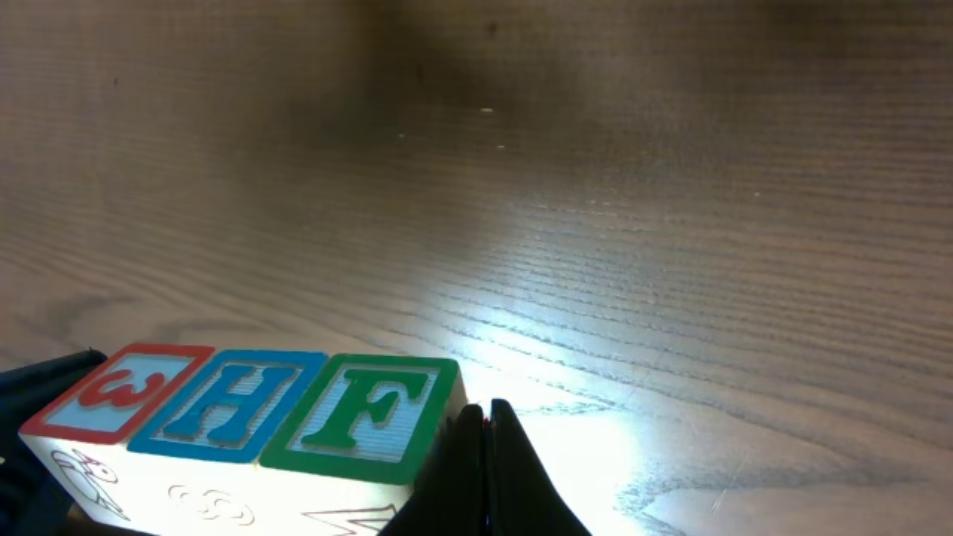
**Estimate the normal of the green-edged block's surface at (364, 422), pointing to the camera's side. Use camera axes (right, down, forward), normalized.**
[-0.10, -0.86, -0.50]

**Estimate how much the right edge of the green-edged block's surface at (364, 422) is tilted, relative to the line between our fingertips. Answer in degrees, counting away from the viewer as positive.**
-6

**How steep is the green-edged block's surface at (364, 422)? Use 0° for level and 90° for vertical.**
69 degrees

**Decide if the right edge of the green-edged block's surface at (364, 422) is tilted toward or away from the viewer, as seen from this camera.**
toward the viewer

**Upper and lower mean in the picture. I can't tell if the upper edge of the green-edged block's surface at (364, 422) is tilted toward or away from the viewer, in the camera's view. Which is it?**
away from the viewer

